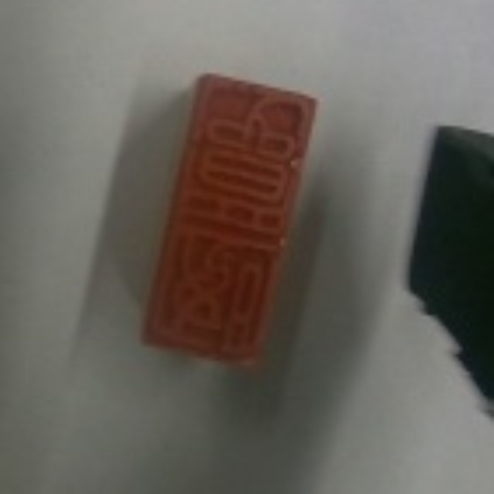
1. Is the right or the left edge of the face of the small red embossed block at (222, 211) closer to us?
the left edge
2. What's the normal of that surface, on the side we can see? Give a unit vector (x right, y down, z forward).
(0.21, 0.11, -0.97)
